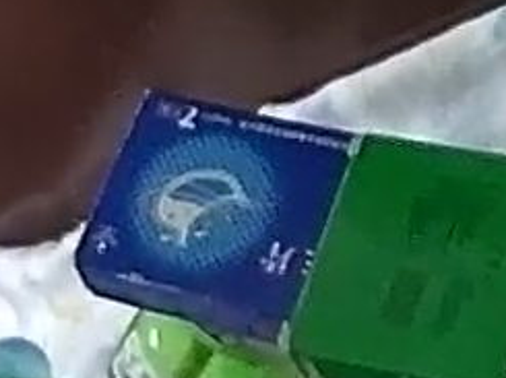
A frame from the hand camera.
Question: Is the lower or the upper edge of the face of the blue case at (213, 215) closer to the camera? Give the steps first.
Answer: Normal (right, down, forward): (-0.22, -0.54, -0.81)
Result: Lower

